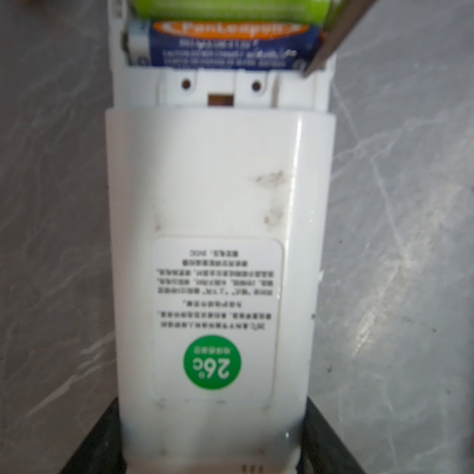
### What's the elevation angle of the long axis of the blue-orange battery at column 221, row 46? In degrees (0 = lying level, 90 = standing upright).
7°.

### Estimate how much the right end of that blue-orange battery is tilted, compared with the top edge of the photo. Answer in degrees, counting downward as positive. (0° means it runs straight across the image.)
2

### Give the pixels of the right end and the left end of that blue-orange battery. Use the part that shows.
column 316, row 49 and column 127, row 42

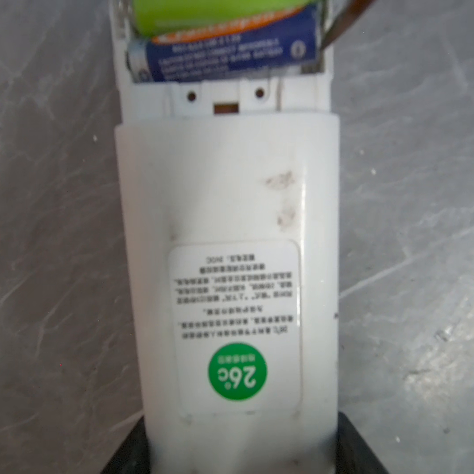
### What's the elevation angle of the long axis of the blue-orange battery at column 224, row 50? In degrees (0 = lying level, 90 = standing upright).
8°.

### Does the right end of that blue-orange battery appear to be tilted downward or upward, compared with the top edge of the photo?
Up.

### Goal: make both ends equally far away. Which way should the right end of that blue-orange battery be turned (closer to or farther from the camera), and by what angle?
Turn it 5° farther from the camera.

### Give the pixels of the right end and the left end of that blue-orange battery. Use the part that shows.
column 320, row 32 and column 130, row 69

